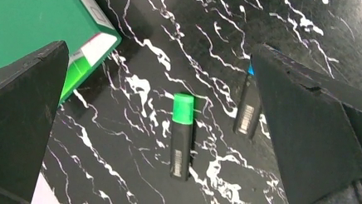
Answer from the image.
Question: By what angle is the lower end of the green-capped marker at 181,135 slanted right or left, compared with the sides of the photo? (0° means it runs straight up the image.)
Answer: 4 deg left

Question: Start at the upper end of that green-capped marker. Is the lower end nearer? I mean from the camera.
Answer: No

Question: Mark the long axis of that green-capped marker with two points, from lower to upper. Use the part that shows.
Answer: 178,179 and 184,94

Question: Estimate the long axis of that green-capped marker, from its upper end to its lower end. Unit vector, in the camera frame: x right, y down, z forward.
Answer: [-0.08, 0.95, 0.30]

